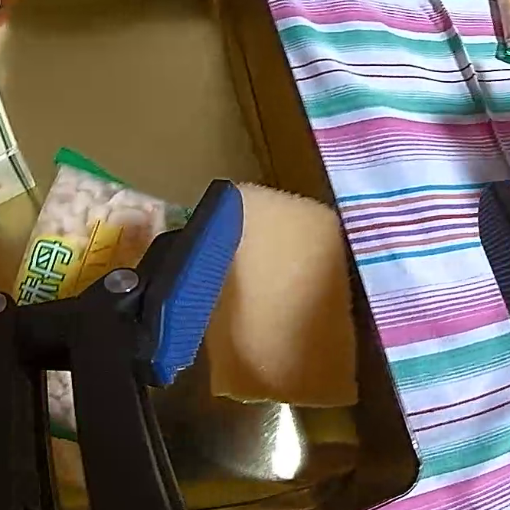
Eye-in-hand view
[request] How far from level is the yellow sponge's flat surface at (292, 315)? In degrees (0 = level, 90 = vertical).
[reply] 4 degrees.
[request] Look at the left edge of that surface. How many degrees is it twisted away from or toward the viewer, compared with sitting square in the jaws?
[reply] 19 degrees toward.
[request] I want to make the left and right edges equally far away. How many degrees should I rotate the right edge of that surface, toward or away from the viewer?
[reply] Turn it 12 degrees toward the viewer.
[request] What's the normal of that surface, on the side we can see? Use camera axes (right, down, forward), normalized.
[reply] (0.14, -0.22, -0.96)
